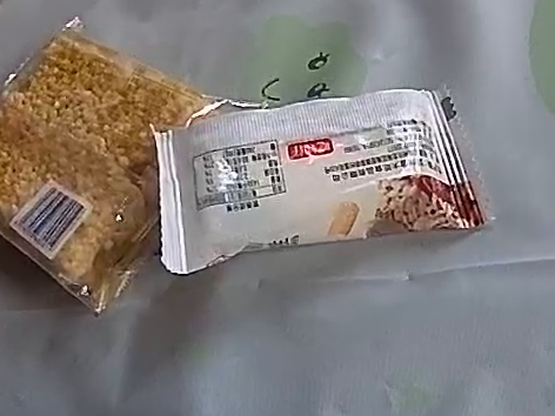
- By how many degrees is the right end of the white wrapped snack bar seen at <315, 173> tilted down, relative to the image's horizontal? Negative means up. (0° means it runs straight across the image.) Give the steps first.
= Ends: right <480, 156>; left <152, 196>
Result: -7
